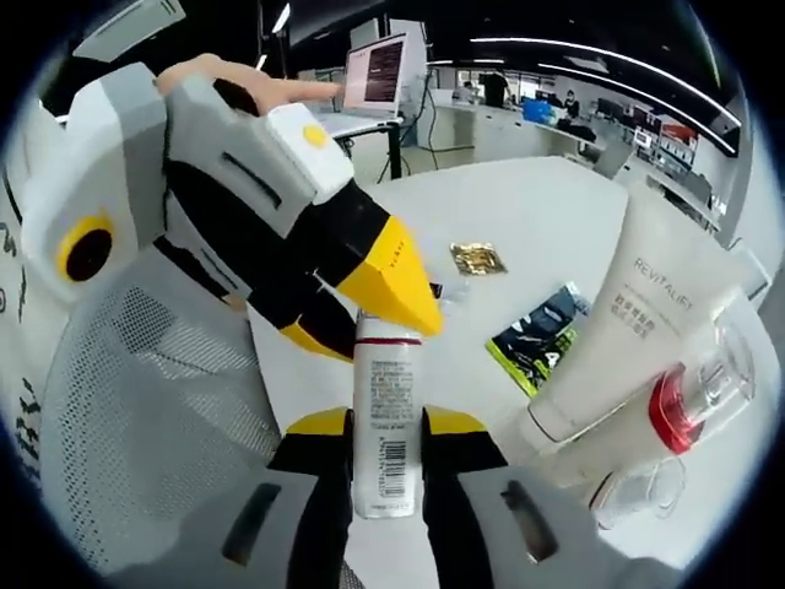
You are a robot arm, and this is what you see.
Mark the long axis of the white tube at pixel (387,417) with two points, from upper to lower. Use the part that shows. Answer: (391,314) and (383,519)
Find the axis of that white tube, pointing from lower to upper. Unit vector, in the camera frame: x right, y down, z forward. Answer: x=0.03, y=-0.95, z=0.30
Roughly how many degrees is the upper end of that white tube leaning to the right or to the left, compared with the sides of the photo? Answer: to the right by 2 degrees
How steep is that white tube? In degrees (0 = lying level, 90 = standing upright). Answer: 27 degrees
